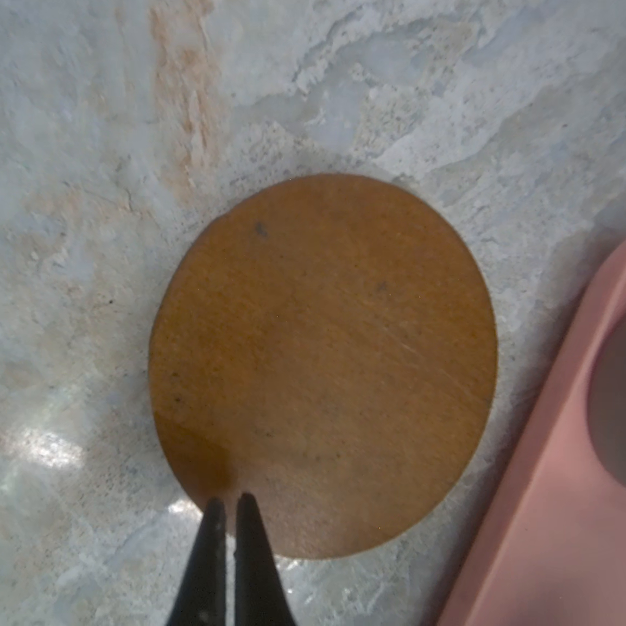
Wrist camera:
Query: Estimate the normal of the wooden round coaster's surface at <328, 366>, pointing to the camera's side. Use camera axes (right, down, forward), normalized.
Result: x=0.36, y=0.11, z=-0.93
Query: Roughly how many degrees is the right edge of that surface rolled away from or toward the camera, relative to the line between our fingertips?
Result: 8° away from the camera
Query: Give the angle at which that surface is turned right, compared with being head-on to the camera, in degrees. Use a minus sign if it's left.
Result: 24
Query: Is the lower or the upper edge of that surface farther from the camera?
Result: the lower edge
